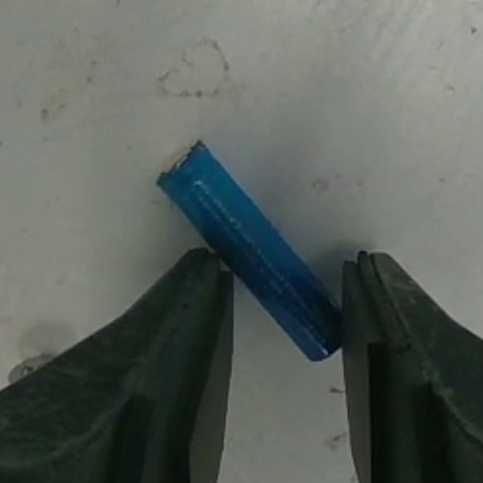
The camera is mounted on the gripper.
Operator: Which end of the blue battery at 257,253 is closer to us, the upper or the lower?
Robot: upper
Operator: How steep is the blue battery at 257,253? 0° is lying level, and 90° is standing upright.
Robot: 3°
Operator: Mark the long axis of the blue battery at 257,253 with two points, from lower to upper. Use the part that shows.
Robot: 339,348 and 176,159
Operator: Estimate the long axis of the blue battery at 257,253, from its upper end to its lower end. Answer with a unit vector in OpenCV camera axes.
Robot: x=0.64, y=0.74, z=0.22
